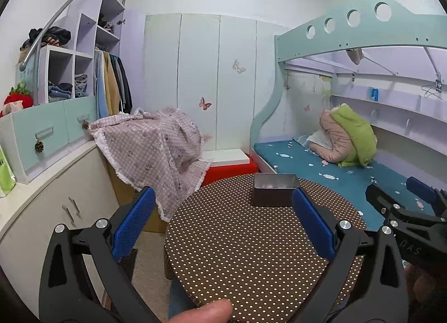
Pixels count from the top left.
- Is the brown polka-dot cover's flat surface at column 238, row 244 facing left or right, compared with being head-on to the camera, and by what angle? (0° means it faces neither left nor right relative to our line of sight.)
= Right by 4°
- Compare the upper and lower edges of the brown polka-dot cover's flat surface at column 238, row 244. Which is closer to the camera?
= The lower edge
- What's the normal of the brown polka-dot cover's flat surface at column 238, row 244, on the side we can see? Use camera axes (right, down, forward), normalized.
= x=0.00, y=-0.92, z=-0.40
